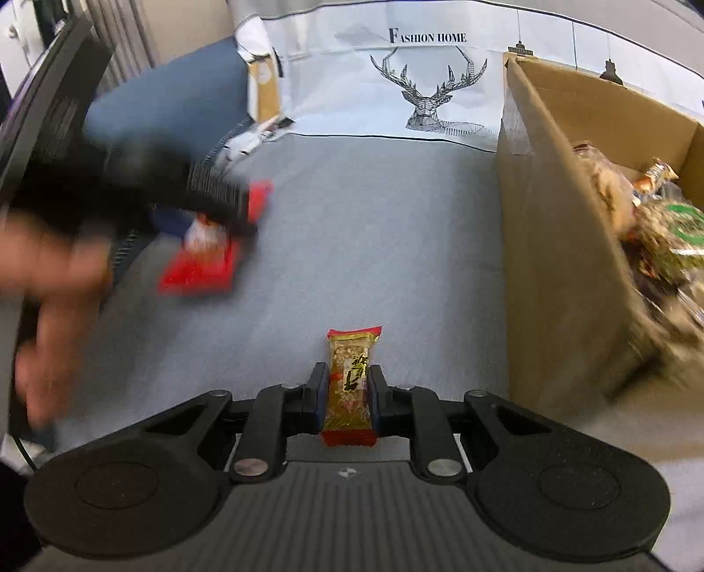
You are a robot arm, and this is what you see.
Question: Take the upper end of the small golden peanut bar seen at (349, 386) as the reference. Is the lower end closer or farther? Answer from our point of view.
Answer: Closer

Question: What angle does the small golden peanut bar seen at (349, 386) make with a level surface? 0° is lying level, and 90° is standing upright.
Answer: 11 deg

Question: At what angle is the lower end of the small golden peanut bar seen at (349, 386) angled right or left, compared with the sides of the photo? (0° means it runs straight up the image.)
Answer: Left by 4 deg

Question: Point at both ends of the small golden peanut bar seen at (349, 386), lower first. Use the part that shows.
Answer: (345, 447) and (353, 324)

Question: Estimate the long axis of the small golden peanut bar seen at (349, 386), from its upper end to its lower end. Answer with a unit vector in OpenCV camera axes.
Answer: [-0.05, 0.63, -0.77]

